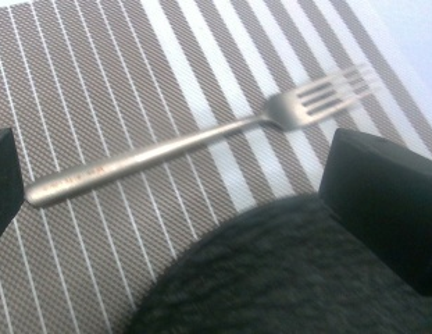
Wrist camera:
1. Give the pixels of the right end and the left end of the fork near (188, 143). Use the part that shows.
(379, 79) and (25, 198)
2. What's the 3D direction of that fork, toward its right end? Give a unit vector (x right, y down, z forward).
x=0.87, y=-0.32, z=0.38
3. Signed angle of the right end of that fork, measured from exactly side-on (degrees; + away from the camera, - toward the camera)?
26
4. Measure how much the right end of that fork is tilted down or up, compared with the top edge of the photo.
Up by 18°
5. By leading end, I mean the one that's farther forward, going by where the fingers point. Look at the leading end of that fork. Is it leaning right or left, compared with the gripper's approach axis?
Right
